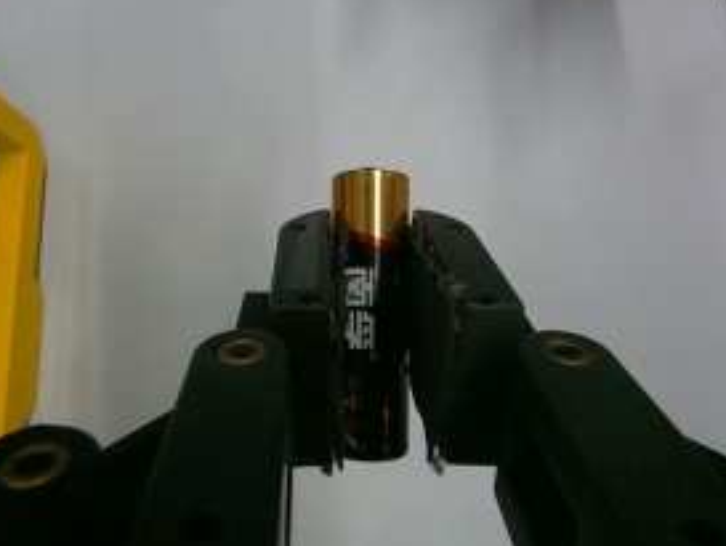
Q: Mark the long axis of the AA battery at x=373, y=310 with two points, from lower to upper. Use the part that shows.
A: x=372, y=458 and x=374, y=169
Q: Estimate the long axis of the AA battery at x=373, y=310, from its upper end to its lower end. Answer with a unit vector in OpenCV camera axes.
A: (-0.01, 0.99, -0.11)
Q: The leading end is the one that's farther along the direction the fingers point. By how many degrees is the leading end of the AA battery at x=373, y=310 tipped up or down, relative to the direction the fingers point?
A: Up by 64°.
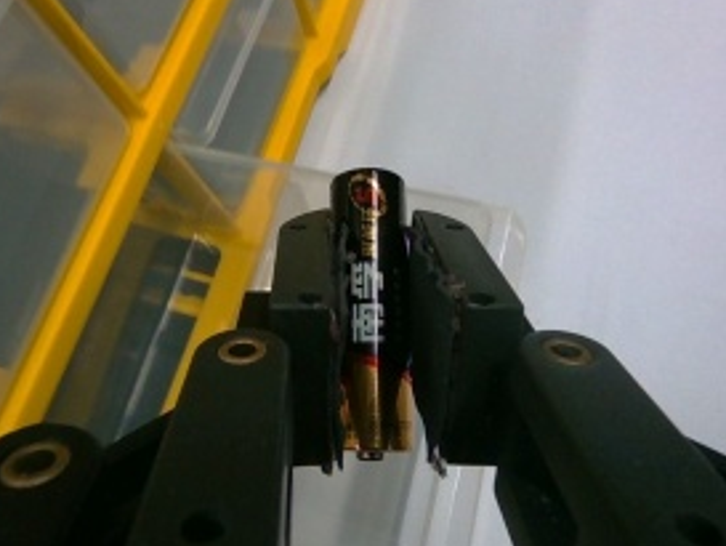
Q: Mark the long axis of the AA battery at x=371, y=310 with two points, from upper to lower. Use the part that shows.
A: x=366, y=168 and x=376, y=459
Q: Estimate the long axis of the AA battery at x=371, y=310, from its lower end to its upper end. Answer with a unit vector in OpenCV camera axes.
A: (-0.02, -0.95, 0.32)
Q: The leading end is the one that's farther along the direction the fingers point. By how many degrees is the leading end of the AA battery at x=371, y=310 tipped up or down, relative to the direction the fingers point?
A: Up by 51°.
